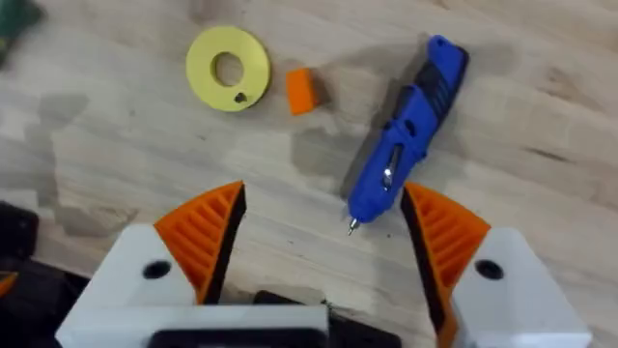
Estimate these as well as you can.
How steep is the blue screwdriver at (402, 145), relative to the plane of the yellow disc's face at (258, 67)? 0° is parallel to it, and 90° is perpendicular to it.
2°
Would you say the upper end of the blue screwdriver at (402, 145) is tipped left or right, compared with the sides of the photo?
right
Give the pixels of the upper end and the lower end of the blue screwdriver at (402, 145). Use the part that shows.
(462, 45) and (349, 234)
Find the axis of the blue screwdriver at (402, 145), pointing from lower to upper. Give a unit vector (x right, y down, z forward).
(0.46, -0.85, -0.26)
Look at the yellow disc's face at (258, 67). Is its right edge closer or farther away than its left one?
closer
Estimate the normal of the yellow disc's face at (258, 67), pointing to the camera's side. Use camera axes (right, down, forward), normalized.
(-0.08, 0.29, -0.96)
